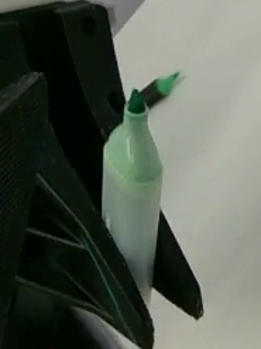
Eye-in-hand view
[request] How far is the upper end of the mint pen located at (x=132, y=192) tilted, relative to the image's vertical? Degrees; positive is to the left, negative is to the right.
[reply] 3
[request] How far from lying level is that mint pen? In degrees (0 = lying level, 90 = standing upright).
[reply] 53 deg.
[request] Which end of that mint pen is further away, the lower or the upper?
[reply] The lower end.
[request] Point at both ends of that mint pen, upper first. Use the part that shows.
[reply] (x=126, y=91) and (x=138, y=303)
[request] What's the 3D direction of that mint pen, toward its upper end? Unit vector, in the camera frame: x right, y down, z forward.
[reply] (-0.05, -0.79, -0.61)
